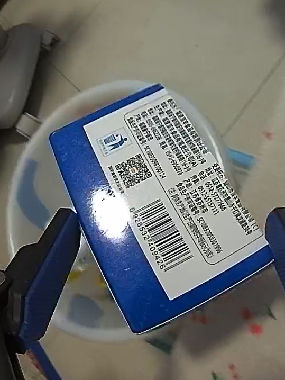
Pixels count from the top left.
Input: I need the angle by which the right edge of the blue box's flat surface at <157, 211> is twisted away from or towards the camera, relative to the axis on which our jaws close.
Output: 3° towards the camera
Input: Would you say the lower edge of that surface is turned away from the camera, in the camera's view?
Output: no
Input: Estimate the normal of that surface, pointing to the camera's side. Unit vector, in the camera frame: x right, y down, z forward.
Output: [-0.13, -0.31, -0.94]
